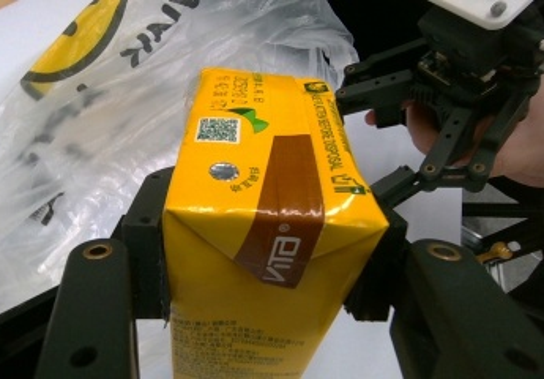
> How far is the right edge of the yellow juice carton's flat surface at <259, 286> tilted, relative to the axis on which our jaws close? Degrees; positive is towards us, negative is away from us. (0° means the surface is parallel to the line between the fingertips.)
3
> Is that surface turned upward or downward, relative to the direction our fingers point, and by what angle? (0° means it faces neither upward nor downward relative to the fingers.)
19° downward
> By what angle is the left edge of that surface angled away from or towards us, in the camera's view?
4° towards us
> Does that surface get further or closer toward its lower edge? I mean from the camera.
further
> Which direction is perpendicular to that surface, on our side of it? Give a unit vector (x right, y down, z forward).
x=0.08, y=0.59, z=-0.80
